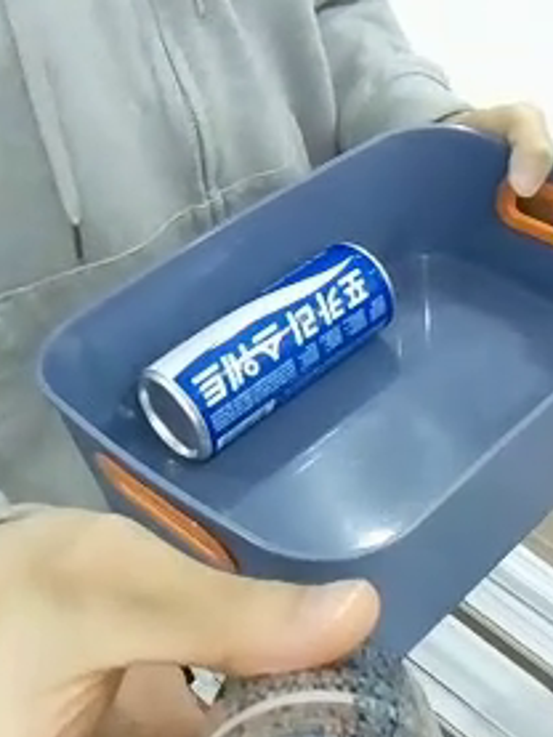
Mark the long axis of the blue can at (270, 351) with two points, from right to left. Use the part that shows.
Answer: (387, 273) and (155, 432)
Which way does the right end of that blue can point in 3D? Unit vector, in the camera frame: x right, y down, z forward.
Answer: x=0.72, y=-0.51, z=0.46
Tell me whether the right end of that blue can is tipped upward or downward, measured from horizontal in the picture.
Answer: Upward.
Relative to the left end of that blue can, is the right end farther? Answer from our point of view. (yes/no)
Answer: Yes.
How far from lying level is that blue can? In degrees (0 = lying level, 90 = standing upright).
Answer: 5 deg.
